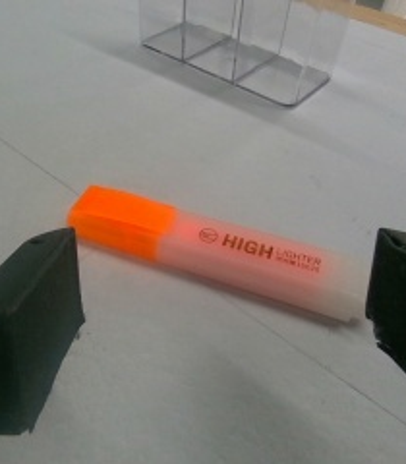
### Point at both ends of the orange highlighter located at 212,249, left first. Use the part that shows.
71,206 and 359,295

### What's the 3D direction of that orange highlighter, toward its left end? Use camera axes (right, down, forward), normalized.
(-0.95, -0.28, 0.16)

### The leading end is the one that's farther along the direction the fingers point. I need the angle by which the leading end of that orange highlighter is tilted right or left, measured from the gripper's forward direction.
74° left

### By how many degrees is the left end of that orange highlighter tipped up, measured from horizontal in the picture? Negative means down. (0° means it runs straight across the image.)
17

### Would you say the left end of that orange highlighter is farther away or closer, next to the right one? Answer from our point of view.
farther away

